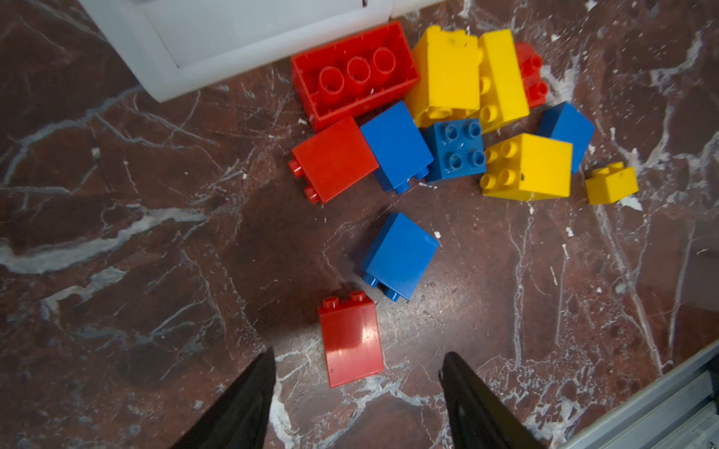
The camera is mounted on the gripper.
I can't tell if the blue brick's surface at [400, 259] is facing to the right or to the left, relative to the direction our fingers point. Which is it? Right
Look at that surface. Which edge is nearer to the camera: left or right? Left
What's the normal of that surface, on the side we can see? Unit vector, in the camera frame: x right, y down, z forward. x=0.25, y=0.01, z=-0.97
